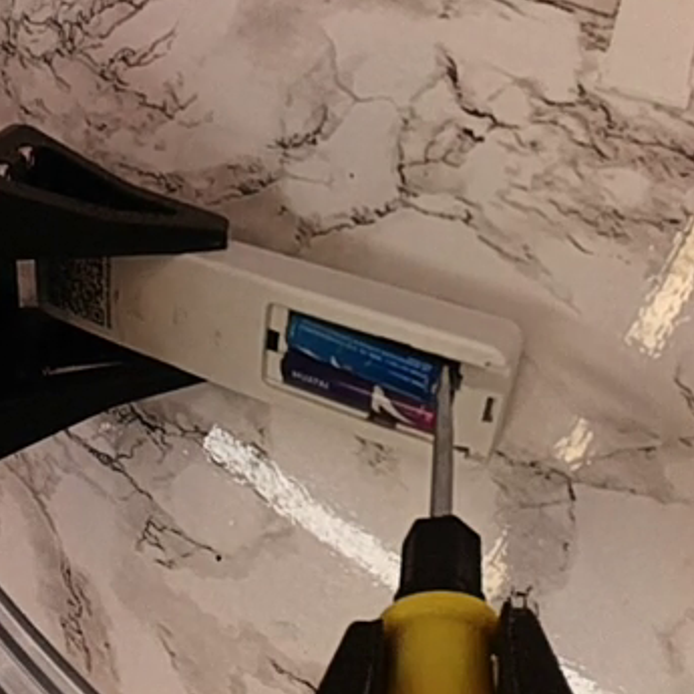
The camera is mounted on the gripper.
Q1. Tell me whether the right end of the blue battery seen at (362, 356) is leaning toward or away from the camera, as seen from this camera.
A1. Toward the camera

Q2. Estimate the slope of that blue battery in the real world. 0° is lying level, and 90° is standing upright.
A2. 4°

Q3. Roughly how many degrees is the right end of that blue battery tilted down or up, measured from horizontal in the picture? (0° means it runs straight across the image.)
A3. 21° down

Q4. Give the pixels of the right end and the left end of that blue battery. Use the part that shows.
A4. (438, 385) and (286, 326)

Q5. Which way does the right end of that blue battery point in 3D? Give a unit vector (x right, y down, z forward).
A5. [0.89, 0.34, -0.30]

